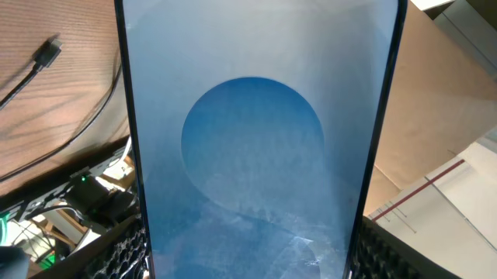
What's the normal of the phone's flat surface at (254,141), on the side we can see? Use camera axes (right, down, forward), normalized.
(-0.03, 0.32, -0.95)
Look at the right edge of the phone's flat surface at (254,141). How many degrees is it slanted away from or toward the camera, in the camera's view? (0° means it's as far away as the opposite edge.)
0°.
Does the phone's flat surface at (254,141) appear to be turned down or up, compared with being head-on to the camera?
Down.
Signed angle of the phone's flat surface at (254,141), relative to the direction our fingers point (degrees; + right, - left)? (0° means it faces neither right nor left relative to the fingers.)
-1
